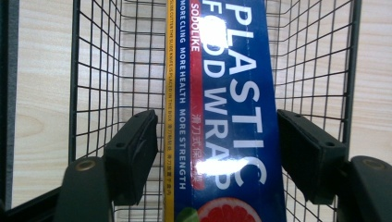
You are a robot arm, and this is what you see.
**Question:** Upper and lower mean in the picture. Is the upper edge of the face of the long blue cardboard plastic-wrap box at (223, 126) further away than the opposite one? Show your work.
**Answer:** Normal (right, down, forward): [0.17, -0.21, -0.96]
Result: Yes.

